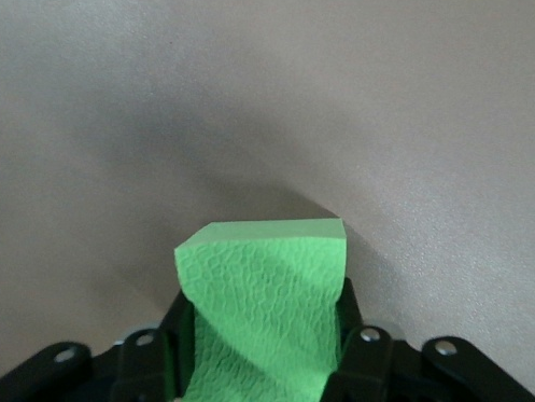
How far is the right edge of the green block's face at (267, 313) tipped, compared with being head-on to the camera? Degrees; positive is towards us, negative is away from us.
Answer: 5
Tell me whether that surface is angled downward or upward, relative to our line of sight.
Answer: Down.
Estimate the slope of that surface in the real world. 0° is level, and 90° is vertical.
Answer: 4 degrees.
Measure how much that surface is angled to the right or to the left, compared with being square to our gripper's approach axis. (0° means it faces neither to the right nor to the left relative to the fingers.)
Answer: 1 degree left.
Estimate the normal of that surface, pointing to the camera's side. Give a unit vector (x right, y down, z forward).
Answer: (-0.08, 0.11, -0.99)
